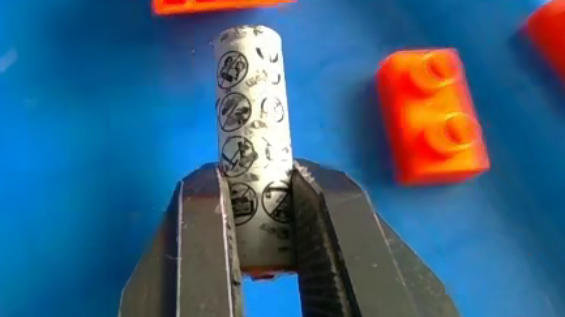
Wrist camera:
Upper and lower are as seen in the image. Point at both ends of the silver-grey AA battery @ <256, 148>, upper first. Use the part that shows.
<244, 26> and <268, 271>
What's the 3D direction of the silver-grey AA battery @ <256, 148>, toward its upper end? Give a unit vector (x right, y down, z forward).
x=-0.11, y=-0.93, z=0.35
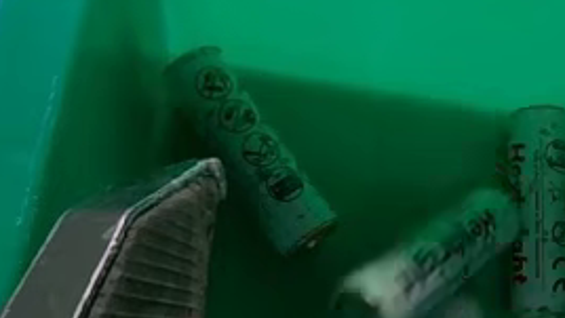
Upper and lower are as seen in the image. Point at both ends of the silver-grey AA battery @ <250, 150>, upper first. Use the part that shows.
<183, 55> and <316, 244>
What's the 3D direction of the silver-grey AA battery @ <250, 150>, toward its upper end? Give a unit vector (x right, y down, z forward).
x=-0.57, y=-0.80, z=0.20
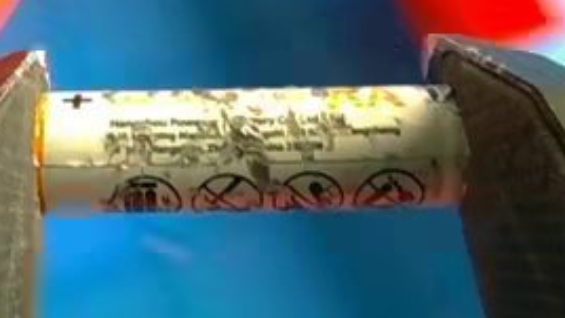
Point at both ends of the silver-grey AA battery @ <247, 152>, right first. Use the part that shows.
<466, 142> and <38, 162>
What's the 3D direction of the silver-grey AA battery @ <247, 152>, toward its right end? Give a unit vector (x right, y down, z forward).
x=0.98, y=-0.06, z=0.18
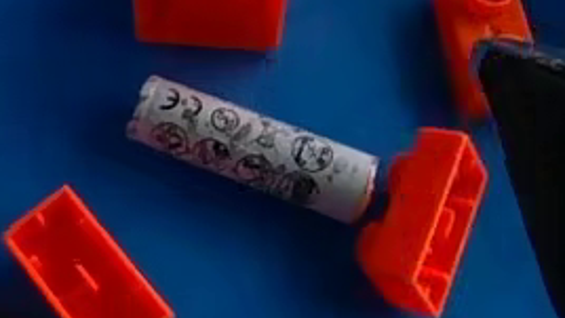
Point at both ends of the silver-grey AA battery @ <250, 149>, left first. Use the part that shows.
<135, 104> and <370, 197>
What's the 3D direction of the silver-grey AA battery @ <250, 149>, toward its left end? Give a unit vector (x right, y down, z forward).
x=-0.93, y=-0.36, z=0.01
